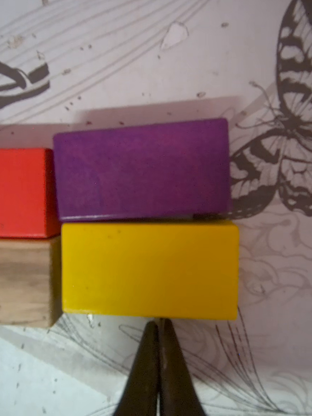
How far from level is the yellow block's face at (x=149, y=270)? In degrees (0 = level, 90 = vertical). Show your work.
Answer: Normal (right, down, forward): (-0.09, 0.09, -0.99)
Up: (-0.08, 0.10, -0.99)
Result: 1 degree
